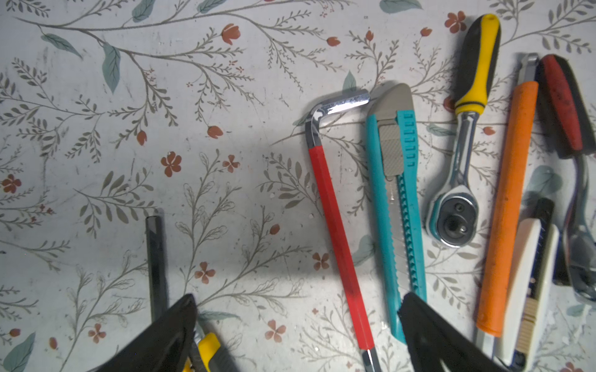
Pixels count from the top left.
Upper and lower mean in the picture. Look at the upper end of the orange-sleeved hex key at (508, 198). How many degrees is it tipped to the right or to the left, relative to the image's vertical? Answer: To the right by 10°
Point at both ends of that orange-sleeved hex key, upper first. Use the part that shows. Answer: (533, 52) and (485, 333)
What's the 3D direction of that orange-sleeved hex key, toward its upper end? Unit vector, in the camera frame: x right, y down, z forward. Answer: x=0.24, y=-0.97, z=0.07
